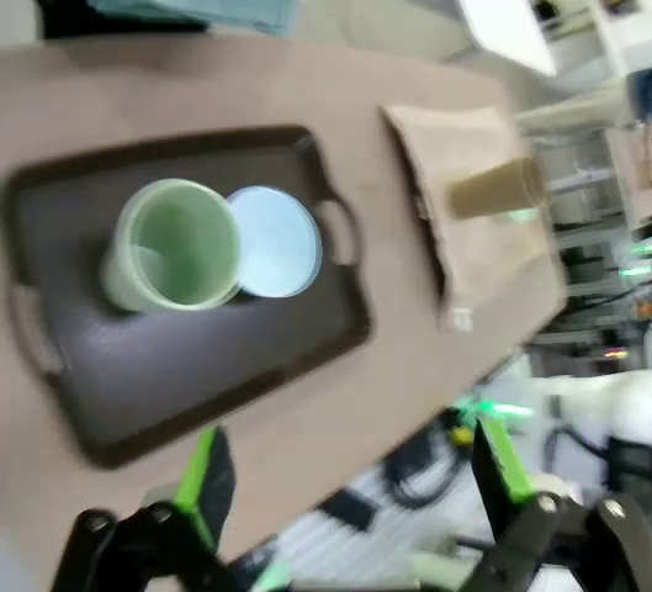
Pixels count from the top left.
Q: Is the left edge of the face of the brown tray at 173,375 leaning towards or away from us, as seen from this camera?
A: towards us
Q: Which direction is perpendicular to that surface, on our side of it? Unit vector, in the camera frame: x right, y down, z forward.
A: (0.60, -0.10, -0.79)
